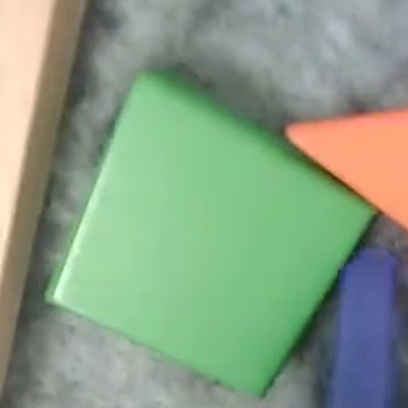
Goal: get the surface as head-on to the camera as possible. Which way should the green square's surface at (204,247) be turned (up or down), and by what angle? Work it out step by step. Normal (right, down, forward): [-0.19, 0.20, -0.96]
Result: turn it 15° up
